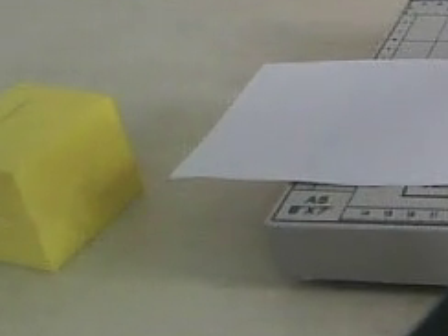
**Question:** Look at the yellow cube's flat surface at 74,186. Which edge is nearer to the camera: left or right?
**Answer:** left

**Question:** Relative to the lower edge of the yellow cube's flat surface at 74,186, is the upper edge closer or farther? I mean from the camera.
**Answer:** closer

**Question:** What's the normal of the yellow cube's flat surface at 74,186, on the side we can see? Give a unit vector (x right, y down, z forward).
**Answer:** [0.79, 0.16, -0.59]

